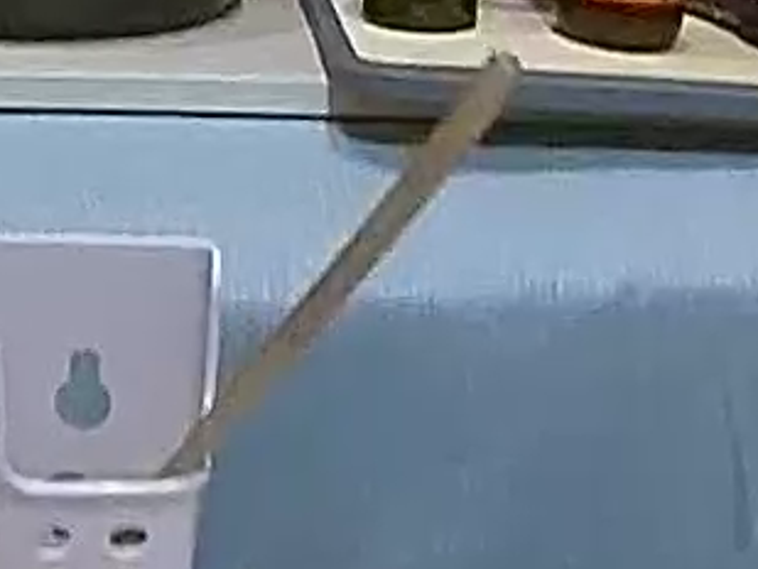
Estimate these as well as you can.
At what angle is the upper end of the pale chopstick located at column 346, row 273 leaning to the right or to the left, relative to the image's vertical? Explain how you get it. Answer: Ends: upper column 513, row 57; lower column 166, row 480
Result: Right by 39 degrees
